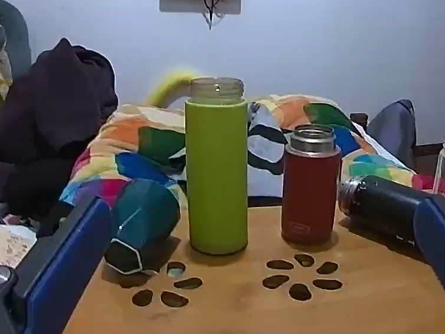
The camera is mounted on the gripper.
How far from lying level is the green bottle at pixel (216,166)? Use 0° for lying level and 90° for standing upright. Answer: 88°
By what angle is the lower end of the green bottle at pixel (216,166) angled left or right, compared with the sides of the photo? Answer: Right by 1°
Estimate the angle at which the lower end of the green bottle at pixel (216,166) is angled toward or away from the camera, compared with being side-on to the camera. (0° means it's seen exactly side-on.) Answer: Away from the camera by 21°
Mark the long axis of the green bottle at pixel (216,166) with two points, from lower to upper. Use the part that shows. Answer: (219,254) and (214,77)
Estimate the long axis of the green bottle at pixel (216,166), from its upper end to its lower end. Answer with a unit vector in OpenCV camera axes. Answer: (0.01, 0.94, 0.34)
